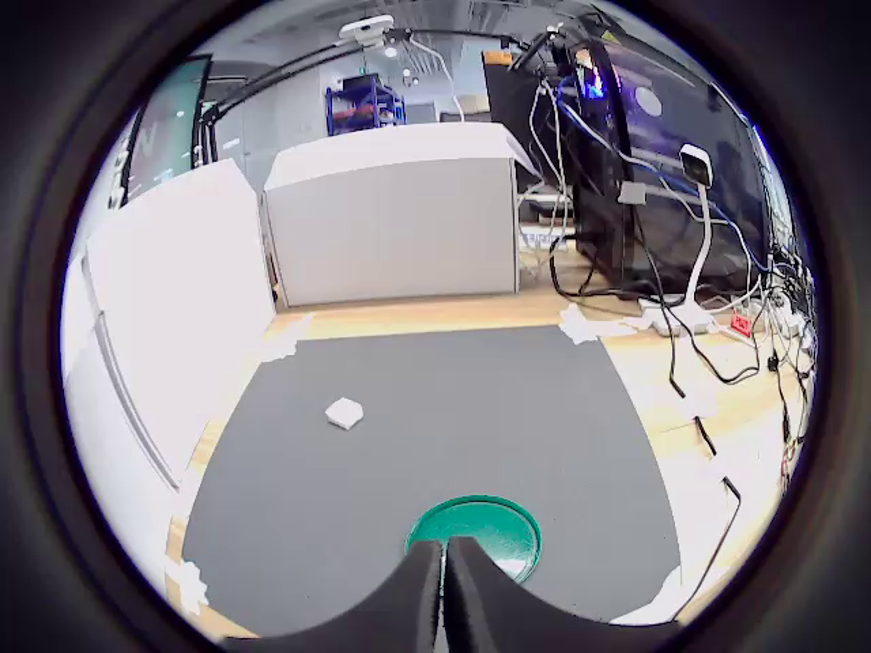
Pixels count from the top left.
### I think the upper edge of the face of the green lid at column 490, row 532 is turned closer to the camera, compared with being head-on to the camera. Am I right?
No

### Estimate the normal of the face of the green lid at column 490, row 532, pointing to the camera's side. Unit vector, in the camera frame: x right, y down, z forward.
x=-0.12, y=-0.84, z=-0.54

